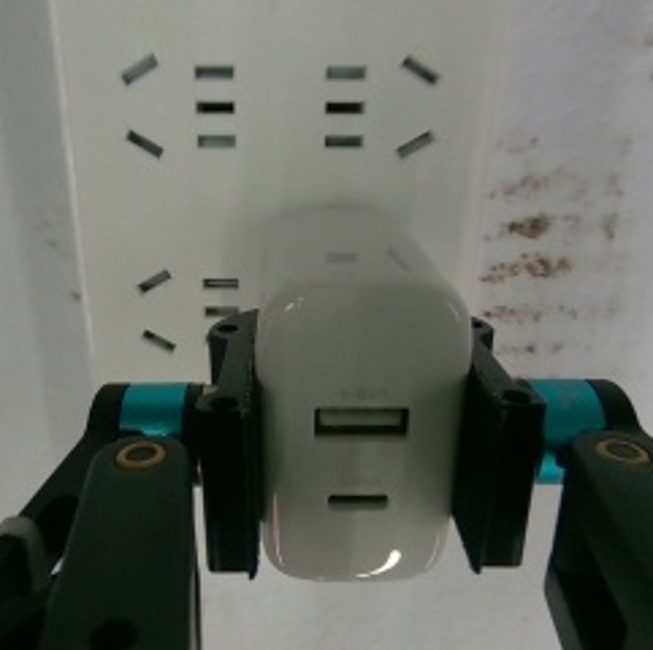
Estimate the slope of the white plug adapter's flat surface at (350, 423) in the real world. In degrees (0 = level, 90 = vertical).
2°

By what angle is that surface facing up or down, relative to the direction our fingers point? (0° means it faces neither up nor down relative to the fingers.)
2° down

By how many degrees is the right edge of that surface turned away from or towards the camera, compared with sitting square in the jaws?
2° away

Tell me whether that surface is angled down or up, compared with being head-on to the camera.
Down

